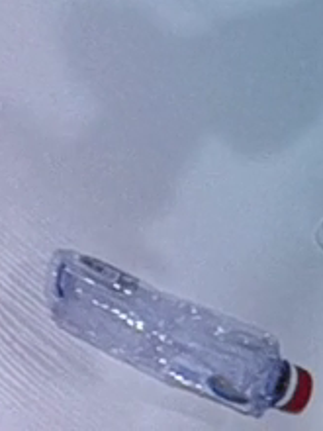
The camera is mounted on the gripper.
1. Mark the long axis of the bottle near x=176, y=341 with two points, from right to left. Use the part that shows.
x=309, y=395 and x=47, y=275
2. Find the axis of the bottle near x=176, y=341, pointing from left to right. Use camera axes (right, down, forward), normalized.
(0.90, 0.43, -0.04)
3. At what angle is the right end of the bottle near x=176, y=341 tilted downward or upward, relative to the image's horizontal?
Downward by 25°.
